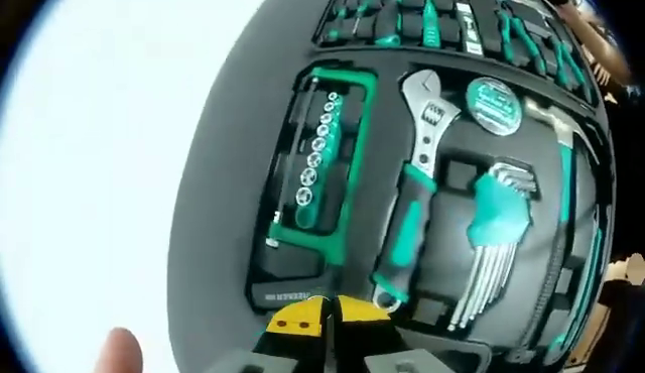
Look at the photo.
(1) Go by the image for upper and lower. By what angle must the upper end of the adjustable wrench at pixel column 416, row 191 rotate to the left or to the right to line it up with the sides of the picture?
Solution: turn it 12° left
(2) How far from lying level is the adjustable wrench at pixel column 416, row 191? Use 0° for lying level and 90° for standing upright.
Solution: 1°
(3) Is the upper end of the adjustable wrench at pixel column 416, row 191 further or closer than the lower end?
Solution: further
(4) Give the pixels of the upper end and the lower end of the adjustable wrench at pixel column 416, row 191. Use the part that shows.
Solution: column 431, row 70 and column 381, row 310
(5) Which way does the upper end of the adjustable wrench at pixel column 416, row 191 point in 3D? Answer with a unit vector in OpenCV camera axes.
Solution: [0.26, -0.96, 0.08]
